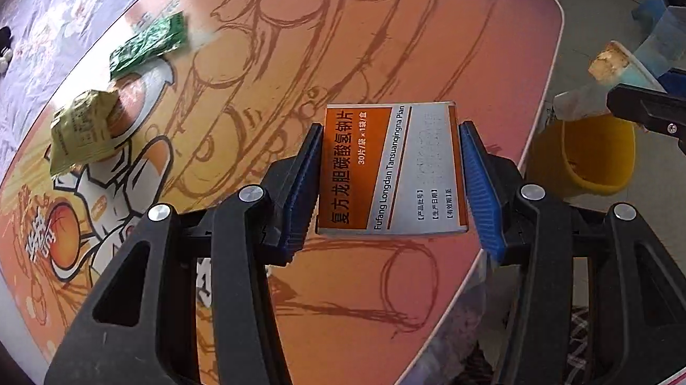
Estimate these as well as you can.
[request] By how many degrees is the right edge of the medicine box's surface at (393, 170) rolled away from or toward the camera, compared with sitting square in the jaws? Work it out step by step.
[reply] Normal (right, down, forward): [-0.14, -0.21, -0.97]
Line between the fingertips: [0.99, 0.03, -0.14]
Result: toward the camera by 1 degree
